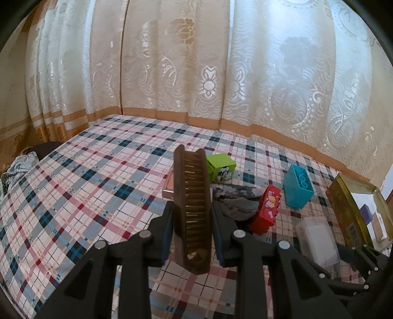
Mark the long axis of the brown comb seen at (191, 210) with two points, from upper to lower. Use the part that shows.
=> (189, 144) and (193, 274)
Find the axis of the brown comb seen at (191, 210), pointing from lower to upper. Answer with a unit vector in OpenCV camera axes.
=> x=-0.04, y=-0.94, z=0.35
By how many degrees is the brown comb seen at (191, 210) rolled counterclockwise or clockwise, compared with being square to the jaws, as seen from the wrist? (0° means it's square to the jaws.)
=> 2 degrees counterclockwise
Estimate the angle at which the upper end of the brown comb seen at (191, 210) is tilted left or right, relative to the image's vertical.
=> 2 degrees left
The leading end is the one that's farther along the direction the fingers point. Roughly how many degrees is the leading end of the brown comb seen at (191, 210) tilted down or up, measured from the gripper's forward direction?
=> 57 degrees up
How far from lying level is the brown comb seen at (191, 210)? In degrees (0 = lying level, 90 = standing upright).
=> 34 degrees
